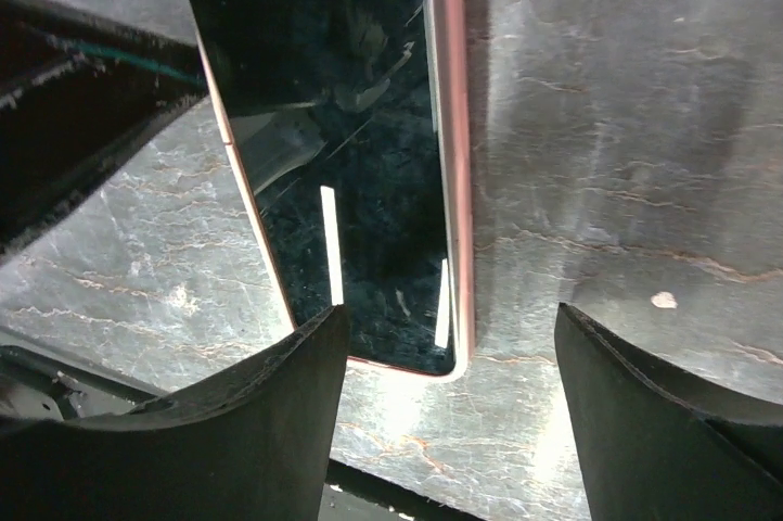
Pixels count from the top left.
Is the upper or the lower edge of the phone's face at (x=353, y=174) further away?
lower

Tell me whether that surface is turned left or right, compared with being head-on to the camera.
left

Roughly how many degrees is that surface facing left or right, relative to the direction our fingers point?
16° left

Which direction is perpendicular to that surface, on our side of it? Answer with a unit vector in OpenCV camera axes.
[-0.37, 0.50, -0.78]

